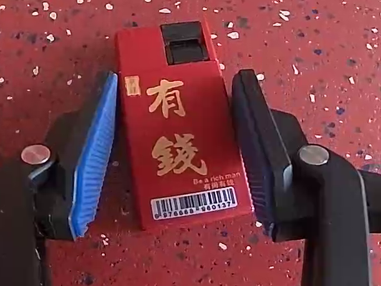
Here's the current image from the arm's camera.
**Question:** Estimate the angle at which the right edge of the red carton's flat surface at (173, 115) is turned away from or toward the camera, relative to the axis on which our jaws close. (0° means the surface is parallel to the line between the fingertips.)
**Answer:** 1 deg away

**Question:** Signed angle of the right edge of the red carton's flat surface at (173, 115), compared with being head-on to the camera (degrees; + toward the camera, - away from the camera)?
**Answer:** -1

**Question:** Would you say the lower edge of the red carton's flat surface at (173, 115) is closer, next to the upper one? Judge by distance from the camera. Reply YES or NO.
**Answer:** YES

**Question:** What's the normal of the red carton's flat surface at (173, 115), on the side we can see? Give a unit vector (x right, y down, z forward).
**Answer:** x=0.05, y=-0.23, z=-0.97

